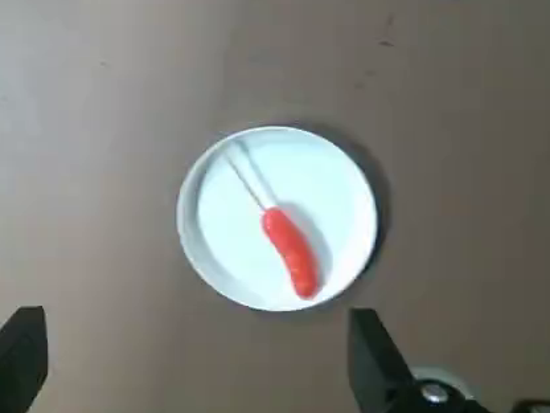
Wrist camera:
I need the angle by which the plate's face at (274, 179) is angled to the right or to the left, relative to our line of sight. left by 4 degrees
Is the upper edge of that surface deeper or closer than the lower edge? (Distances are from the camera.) closer
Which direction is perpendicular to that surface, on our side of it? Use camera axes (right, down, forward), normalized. (-0.06, 0.36, -0.93)
